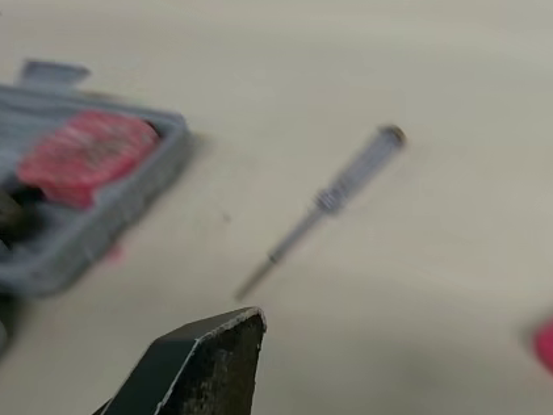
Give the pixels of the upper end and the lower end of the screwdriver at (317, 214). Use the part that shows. (401, 130) and (234, 297)
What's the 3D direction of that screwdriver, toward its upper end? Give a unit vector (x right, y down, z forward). x=0.62, y=-0.58, z=0.52
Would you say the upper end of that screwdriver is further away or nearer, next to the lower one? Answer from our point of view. further away
